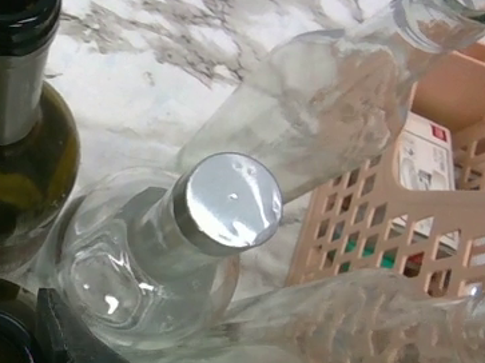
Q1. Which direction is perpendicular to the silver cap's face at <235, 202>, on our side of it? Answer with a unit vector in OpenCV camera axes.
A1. x=0.40, y=-0.26, z=-0.88

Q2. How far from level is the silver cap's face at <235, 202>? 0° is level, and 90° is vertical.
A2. 3°

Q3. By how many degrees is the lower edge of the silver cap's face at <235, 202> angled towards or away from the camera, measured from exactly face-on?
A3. towards the camera by 14°

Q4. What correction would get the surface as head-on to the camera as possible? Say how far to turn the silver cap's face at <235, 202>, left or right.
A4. turn it left by 24°

